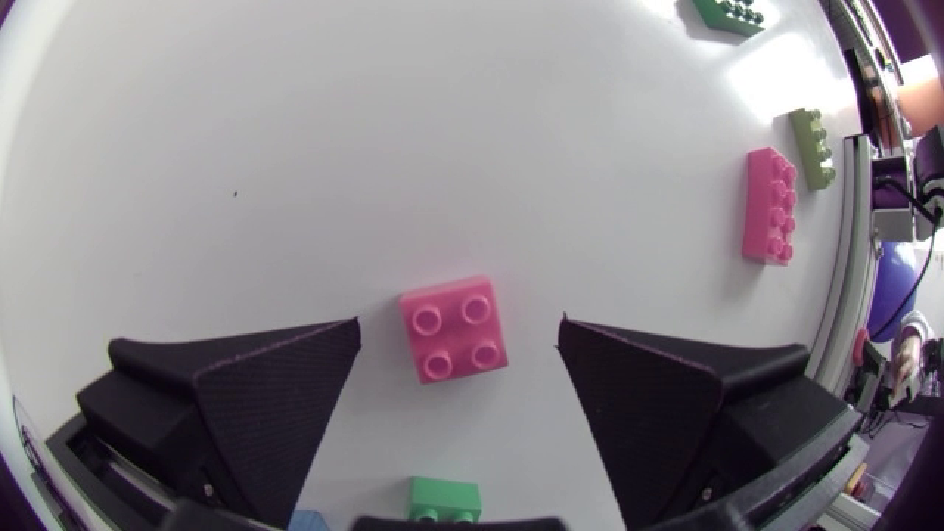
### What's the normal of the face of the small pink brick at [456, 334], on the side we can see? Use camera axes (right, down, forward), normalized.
[0.10, 0.06, -0.99]

